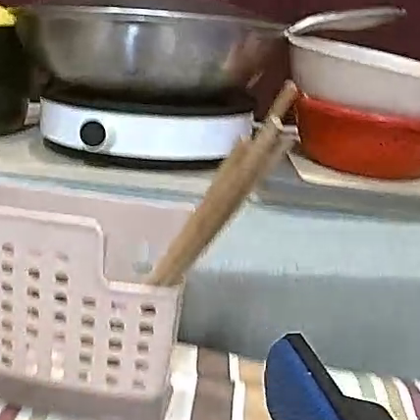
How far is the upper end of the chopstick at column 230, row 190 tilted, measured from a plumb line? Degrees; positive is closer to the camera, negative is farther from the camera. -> 20
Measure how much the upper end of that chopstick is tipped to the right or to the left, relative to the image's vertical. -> 37 degrees to the right.
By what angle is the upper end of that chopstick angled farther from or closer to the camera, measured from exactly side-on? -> 30 degrees closer to the camera.
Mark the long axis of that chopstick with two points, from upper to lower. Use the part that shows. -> column 303, row 90 and column 155, row 288
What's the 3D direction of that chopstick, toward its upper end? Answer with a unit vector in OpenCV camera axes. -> [0.52, -0.68, -0.52]
